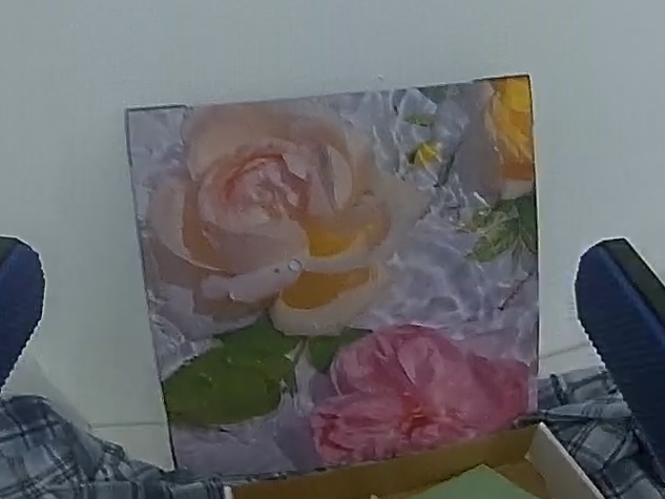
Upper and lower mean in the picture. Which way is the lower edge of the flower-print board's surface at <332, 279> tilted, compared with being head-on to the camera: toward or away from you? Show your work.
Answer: Normal (right, down, forward): (0.13, 0.23, -0.96)
Result: Away.
